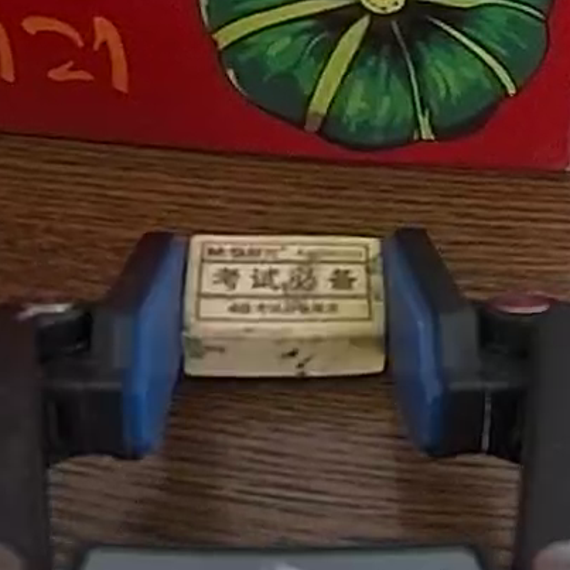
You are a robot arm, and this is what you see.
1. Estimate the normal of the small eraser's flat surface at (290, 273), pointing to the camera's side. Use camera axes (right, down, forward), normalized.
[0.05, -0.61, -0.79]
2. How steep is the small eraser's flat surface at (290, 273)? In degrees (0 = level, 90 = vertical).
7°.
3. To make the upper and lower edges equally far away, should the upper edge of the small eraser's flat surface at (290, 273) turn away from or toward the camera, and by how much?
Turn it 39° toward the camera.
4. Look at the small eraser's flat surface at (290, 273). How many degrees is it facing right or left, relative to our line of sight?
4° right.
